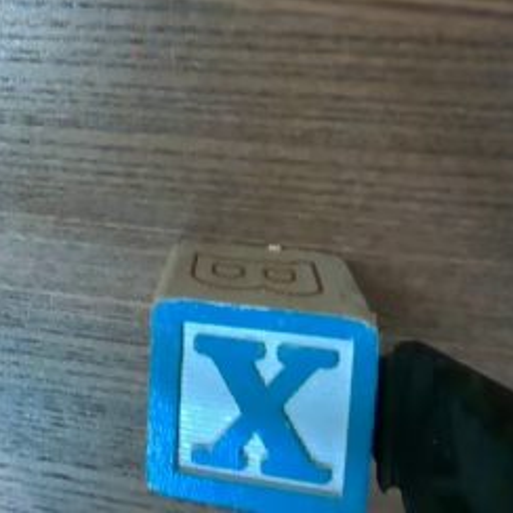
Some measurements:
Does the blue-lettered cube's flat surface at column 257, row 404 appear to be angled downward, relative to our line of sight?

yes

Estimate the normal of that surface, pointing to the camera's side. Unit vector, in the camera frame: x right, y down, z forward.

(0.00, 0.23, -0.97)

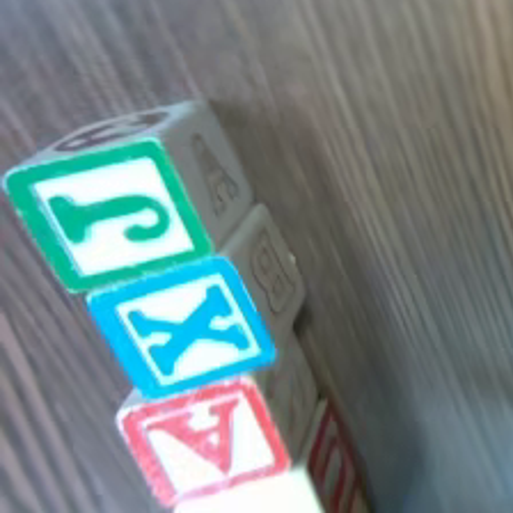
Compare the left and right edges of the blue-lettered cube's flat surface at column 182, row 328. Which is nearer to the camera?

right

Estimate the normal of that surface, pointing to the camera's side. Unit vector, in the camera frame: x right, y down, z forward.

(-0.25, 0.45, -0.86)

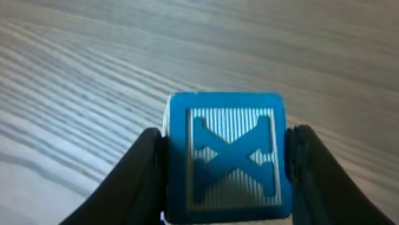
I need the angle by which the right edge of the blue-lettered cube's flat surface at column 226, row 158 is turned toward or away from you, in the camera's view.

away by 7 degrees

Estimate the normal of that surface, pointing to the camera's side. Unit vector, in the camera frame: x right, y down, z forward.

(0.06, -0.19, -0.98)

